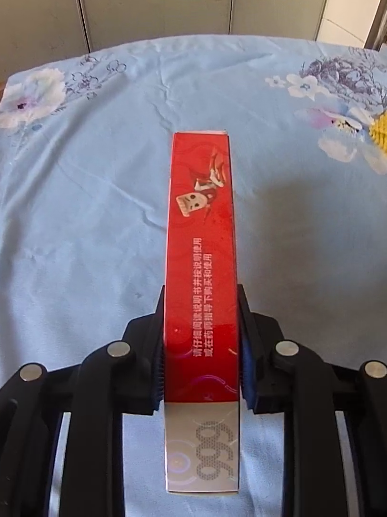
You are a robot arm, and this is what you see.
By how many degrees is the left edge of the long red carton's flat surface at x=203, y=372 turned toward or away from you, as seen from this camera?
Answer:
4° toward
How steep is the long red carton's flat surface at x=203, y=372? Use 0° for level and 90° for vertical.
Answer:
10°
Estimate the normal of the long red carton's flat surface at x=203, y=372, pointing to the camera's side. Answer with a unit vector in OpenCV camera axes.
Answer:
[0.04, -0.23, -0.97]
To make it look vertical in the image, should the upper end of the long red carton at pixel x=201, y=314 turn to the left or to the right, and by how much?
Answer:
turn it 1° right
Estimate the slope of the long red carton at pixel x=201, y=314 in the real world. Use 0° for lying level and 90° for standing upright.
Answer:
9°
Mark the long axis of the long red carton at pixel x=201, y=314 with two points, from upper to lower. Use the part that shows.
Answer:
x=199, y=131 and x=203, y=493
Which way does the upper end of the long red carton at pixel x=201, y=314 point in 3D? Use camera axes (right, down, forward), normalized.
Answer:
[0.00, -0.97, 0.25]
